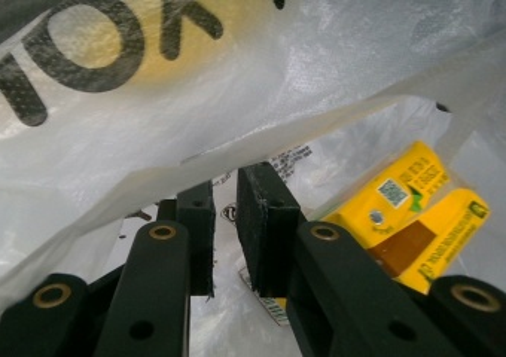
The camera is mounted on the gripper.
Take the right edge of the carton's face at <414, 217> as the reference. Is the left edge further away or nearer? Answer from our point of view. nearer
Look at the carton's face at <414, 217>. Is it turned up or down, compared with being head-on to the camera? up
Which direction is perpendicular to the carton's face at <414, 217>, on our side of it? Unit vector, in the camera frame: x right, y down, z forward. x=0.34, y=-0.45, z=-0.83
